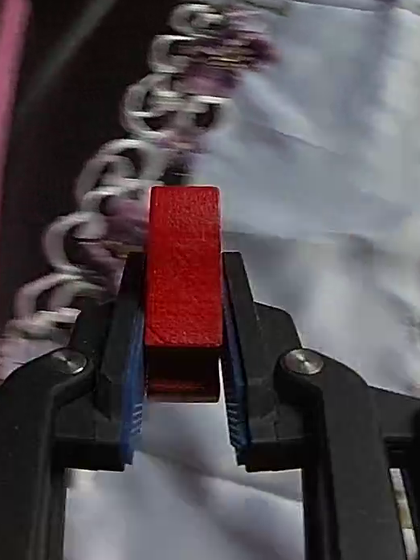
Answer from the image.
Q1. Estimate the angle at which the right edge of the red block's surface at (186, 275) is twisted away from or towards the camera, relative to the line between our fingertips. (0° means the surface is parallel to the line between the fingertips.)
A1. towards the camera by 2°

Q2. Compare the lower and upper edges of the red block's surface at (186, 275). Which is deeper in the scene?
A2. the upper edge

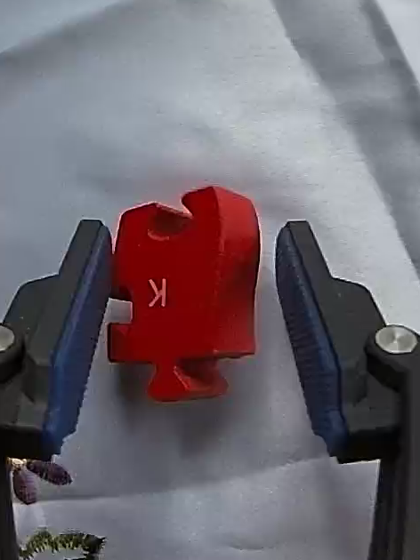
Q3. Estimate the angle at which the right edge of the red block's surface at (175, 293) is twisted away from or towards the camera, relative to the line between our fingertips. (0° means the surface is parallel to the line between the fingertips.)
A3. towards the camera by 23°

